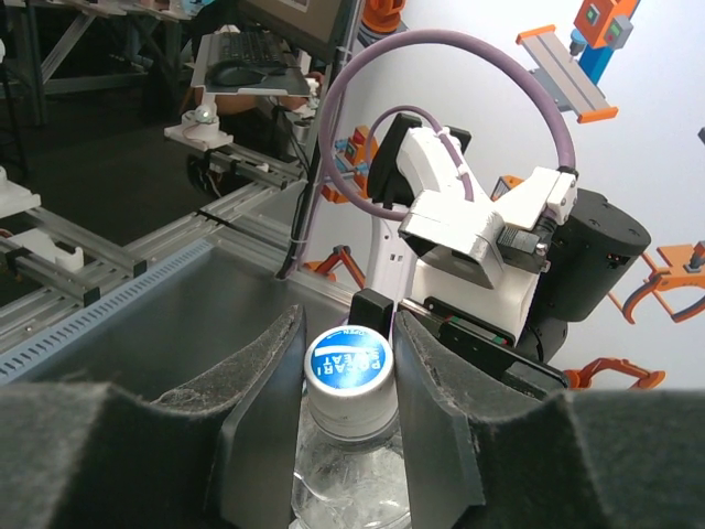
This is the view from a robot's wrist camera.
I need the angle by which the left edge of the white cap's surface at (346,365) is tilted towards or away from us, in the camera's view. away from us by 6 deg
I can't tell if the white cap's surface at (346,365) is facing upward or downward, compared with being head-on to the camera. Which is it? upward
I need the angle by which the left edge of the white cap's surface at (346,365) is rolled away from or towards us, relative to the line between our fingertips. away from us by 5 deg
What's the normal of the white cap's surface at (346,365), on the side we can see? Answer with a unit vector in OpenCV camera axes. x=-0.08, y=-0.73, z=-0.68
